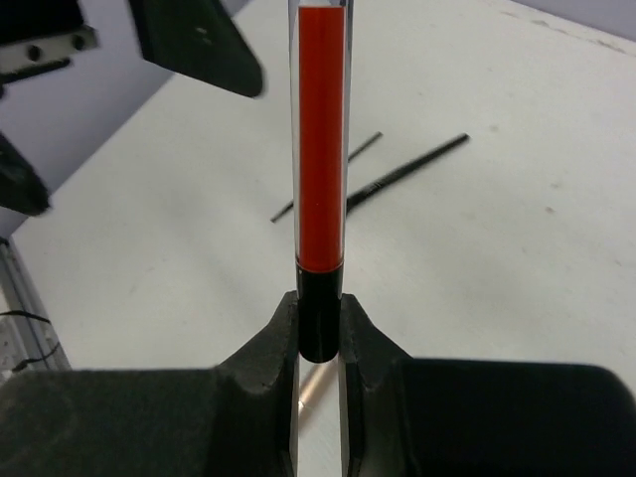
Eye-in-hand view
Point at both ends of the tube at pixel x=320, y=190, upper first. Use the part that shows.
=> x=318, y=0 and x=322, y=362
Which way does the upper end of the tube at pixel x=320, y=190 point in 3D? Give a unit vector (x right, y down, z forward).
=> x=-0.01, y=-0.84, z=-0.55
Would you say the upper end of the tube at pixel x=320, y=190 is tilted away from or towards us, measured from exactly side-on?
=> Towards us
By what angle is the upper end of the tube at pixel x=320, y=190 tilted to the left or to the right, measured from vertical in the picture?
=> To the left by 1°
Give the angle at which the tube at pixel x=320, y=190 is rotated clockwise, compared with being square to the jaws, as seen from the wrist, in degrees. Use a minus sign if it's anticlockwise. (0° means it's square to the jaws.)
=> 0
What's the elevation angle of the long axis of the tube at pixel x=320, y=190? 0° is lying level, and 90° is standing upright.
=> 53°
